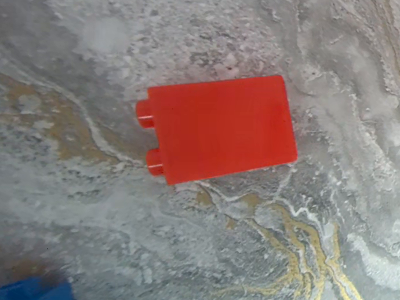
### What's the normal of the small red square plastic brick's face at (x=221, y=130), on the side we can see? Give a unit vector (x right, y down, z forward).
x=-0.21, y=0.04, z=-0.98

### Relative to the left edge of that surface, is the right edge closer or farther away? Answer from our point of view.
closer

